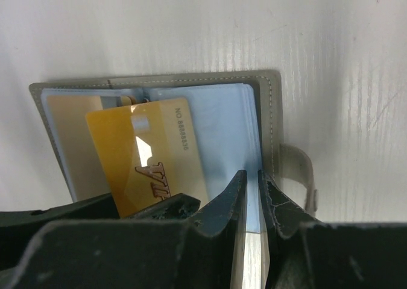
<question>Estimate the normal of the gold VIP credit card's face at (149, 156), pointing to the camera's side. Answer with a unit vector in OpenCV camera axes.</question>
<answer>[-0.10, 0.34, -0.93]</answer>
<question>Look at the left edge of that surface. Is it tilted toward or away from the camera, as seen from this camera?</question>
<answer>away</answer>
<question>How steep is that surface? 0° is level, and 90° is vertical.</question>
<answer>18°</answer>
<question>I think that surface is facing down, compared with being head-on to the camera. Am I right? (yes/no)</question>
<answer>yes</answer>
